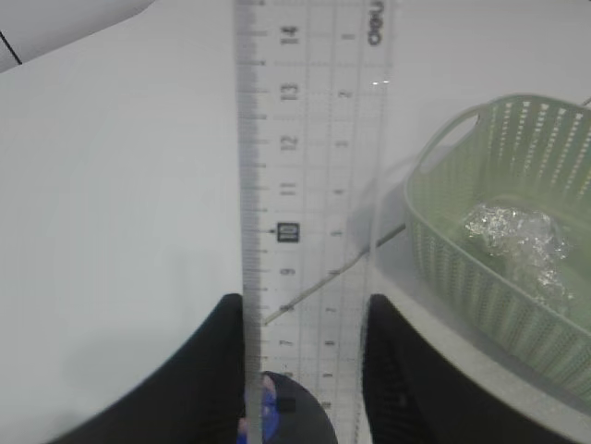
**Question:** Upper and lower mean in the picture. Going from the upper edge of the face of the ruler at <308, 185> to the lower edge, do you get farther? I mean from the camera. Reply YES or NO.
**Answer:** YES

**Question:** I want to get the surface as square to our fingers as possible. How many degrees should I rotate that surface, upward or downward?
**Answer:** 0 degrees

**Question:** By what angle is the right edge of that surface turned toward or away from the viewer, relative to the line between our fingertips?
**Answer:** 3 degrees away from the viewer

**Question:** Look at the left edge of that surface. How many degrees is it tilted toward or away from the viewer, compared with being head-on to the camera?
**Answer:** 5 degrees toward the viewer

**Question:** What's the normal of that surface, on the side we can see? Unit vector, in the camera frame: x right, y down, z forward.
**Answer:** [0.05, 0.39, -0.92]

